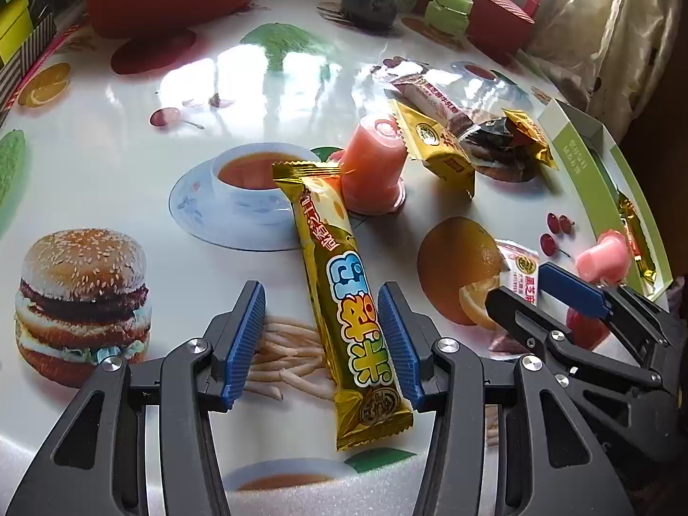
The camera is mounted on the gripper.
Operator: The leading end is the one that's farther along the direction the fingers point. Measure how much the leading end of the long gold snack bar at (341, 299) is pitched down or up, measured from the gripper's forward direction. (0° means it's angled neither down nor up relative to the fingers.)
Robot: 50° up.
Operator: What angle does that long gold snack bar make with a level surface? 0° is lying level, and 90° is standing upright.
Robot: 2°.
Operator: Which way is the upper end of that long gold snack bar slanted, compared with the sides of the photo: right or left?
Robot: Left.
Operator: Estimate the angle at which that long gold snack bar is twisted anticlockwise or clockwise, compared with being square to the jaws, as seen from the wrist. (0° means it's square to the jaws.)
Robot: 17° anticlockwise.
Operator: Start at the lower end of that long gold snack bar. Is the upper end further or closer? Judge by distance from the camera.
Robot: Further.
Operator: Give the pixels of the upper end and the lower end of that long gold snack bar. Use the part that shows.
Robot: (304, 155) and (376, 441)
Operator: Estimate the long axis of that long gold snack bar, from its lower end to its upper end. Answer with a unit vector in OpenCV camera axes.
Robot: x=-0.25, y=-0.94, z=0.25
